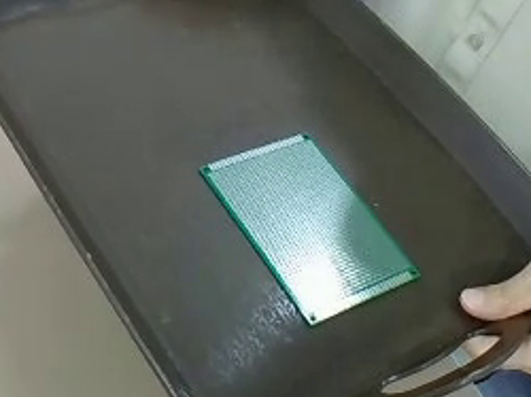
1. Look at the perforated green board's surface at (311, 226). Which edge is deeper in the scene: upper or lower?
the upper edge
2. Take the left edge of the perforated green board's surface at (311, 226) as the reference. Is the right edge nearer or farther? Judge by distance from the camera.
farther
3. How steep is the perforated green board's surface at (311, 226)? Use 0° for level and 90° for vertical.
4 degrees
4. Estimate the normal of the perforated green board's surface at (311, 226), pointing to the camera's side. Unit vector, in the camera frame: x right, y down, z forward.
x=0.19, y=-0.63, z=-0.75
